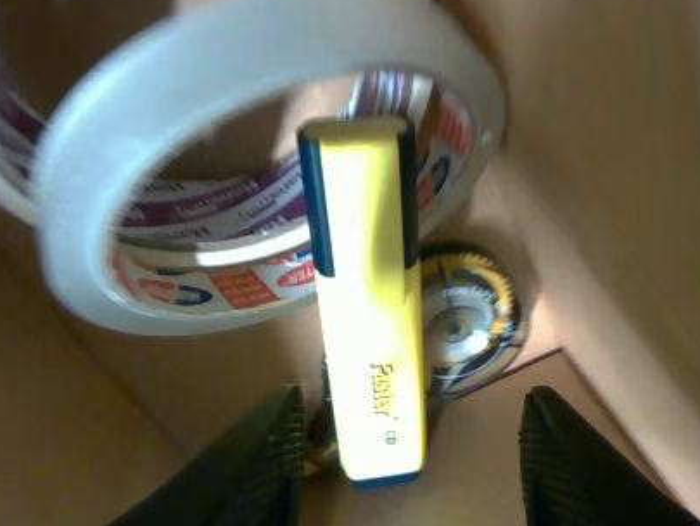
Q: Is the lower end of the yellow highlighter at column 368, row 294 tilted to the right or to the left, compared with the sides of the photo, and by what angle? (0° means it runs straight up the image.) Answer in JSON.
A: {"direction": "right", "degrees": 6}
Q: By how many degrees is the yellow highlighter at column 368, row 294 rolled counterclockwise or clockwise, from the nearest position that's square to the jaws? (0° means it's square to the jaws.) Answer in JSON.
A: {"direction": "CCW", "degrees": 3}
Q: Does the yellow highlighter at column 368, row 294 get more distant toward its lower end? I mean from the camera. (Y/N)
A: Y
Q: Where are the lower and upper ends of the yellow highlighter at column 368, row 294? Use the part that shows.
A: column 387, row 483 and column 351, row 119
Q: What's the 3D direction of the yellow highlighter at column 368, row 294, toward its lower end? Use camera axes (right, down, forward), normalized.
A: [0.10, 0.84, 0.53]
